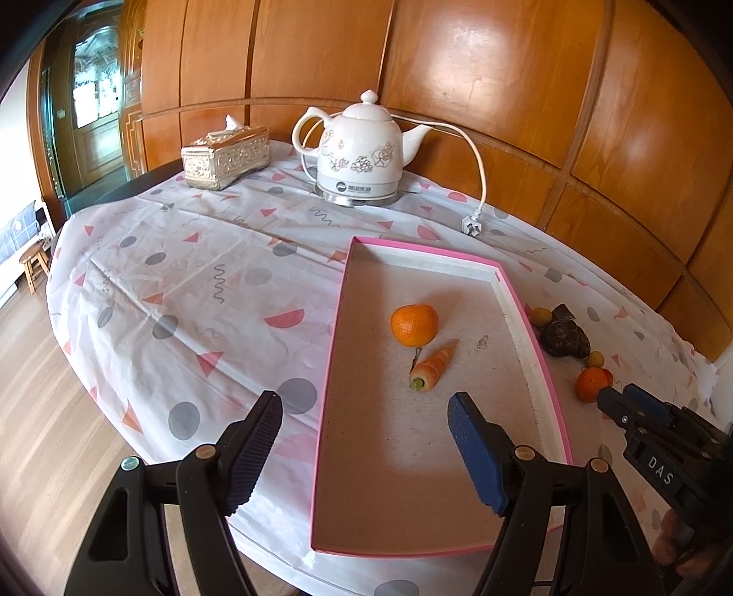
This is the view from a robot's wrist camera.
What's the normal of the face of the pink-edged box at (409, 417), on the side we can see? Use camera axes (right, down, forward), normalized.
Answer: [0.14, -0.73, -0.67]
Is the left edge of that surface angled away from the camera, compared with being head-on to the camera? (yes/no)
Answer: No
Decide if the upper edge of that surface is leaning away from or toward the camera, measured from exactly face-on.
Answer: Away
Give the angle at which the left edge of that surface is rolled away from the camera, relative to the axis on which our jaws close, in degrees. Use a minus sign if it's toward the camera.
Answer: -7
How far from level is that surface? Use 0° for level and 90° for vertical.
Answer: 1 degree
